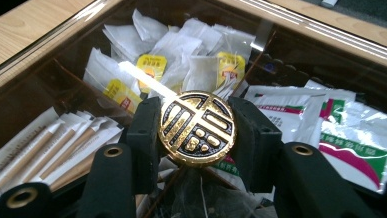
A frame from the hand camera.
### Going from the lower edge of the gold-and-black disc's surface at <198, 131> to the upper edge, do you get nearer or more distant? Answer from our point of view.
more distant

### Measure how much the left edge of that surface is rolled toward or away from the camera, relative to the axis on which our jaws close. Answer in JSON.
{"direction": "away", "degrees": 4}

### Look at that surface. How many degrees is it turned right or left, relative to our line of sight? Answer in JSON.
{"direction": "right", "degrees": 3}

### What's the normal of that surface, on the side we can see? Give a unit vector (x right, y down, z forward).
(0.02, -0.49, -0.87)

